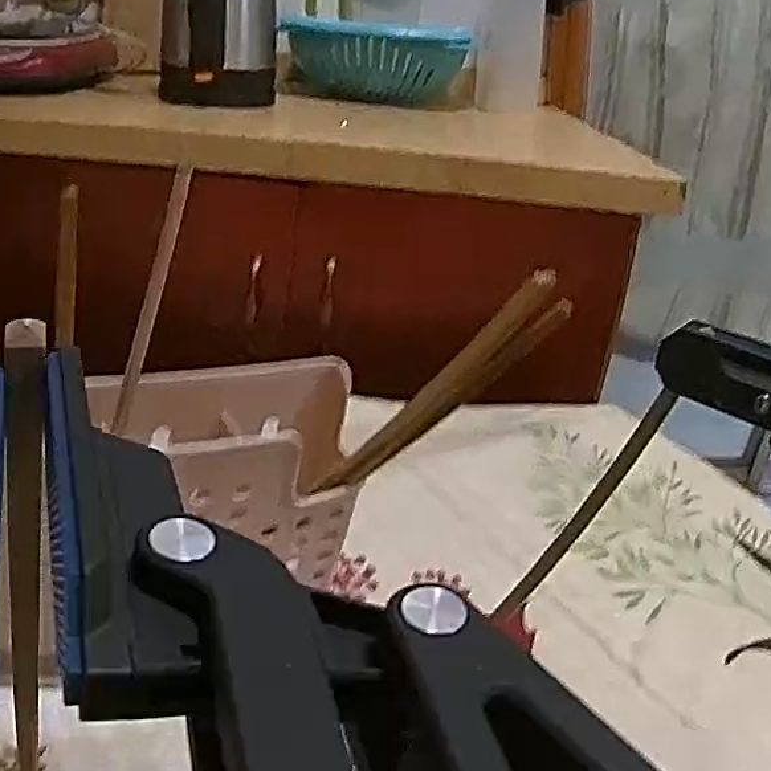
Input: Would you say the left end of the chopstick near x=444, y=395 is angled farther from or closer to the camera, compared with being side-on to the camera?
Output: Farther
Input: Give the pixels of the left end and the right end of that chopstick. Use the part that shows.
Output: x=317, y=498 and x=562, y=282
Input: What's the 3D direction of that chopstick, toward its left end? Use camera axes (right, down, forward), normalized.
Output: [-0.68, 0.59, 0.42]
